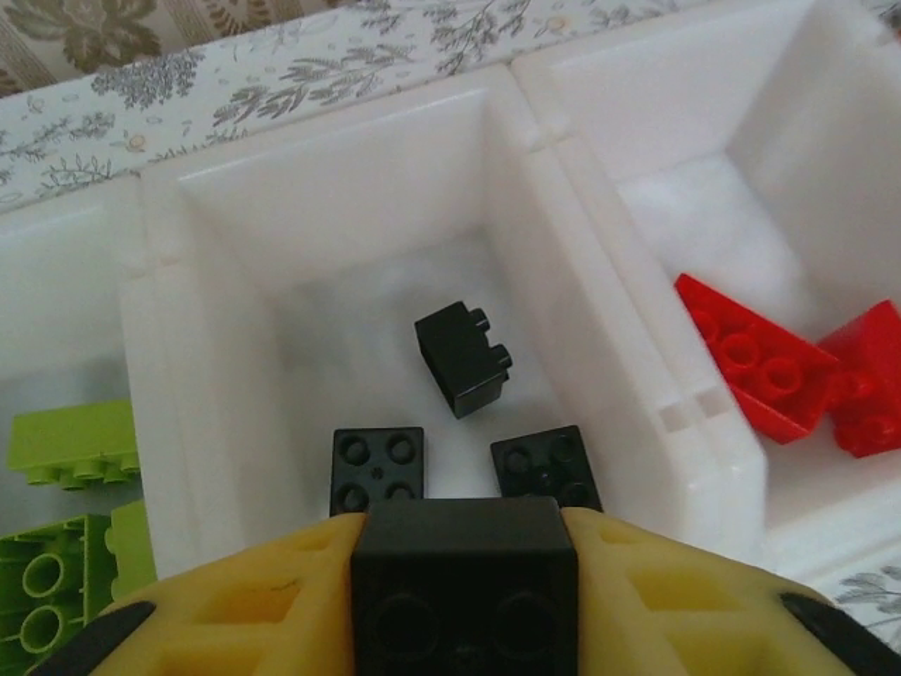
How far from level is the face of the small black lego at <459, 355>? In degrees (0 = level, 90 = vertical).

2°

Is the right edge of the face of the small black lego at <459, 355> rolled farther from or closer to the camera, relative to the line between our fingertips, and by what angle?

0°

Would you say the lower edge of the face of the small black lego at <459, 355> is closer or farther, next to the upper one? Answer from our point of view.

Closer

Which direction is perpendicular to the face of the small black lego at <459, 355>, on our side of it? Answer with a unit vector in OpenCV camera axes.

x=-0.03, y=-0.36, z=-0.93

